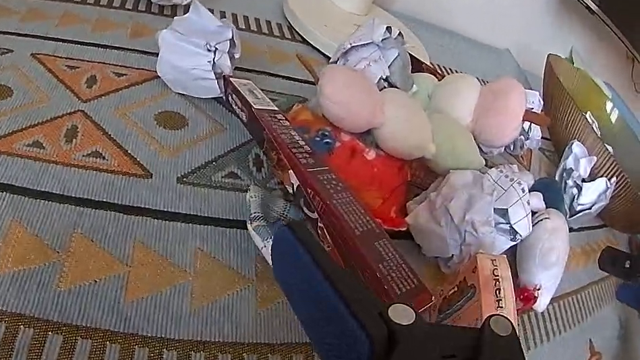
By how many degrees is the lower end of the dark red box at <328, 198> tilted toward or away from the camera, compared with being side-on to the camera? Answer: toward the camera by 31°
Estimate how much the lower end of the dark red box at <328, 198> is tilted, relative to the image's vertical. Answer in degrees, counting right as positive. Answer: 38
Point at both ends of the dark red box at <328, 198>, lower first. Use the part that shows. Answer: <418, 324> and <224, 77>
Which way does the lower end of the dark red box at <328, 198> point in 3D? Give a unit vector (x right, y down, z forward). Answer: x=0.57, y=0.66, z=-0.48
